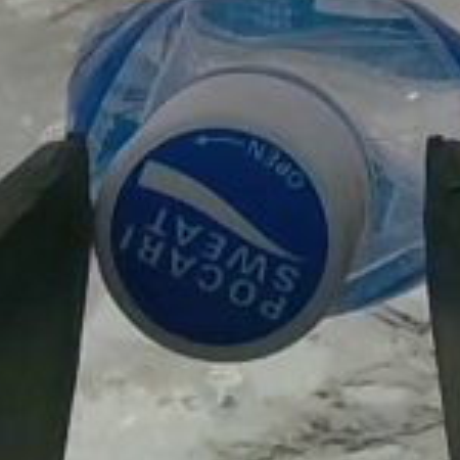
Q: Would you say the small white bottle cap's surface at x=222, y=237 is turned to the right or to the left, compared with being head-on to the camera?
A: left
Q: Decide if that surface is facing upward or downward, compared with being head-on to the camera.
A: down
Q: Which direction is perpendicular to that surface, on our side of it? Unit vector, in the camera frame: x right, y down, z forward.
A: x=-0.14, y=0.19, z=-0.97
